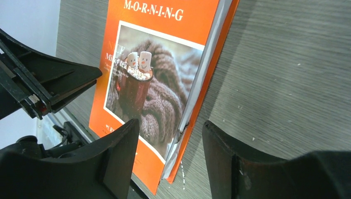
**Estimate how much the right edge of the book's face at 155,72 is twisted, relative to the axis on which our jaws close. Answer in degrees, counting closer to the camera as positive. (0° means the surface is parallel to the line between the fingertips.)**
40

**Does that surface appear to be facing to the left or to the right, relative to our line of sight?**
left

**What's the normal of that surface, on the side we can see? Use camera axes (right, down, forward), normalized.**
[-0.63, 0.06, -0.77]

